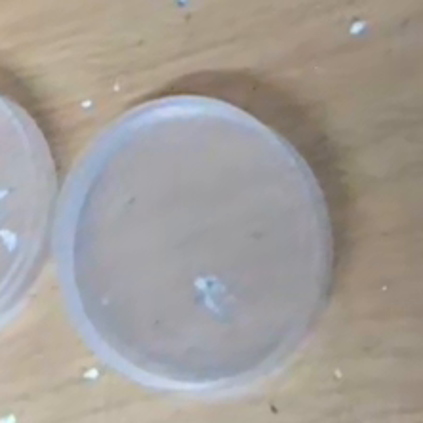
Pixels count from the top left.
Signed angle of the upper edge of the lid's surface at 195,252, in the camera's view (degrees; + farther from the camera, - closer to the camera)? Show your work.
Normal (right, down, forward): [-0.26, -0.15, -0.95]
Result: 7
